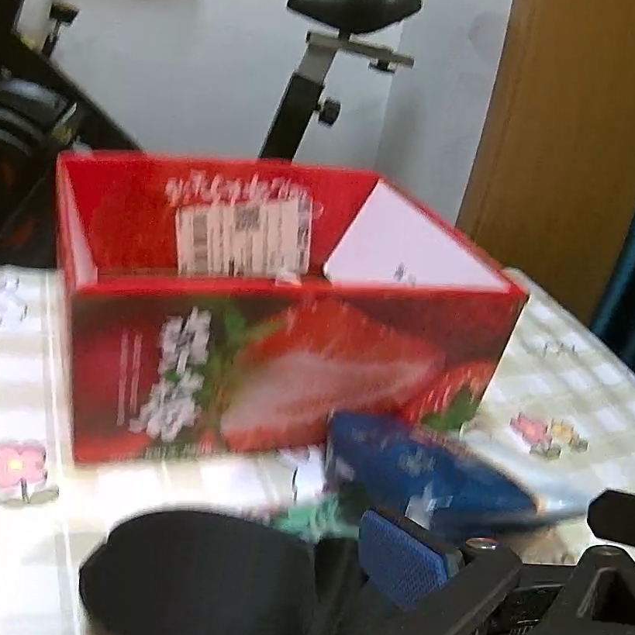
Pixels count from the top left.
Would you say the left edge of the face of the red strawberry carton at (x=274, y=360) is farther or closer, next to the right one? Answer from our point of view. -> closer
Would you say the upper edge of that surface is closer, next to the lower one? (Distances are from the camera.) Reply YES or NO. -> YES
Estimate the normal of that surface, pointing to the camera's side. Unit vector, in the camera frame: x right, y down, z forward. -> x=0.38, y=0.54, z=-0.75
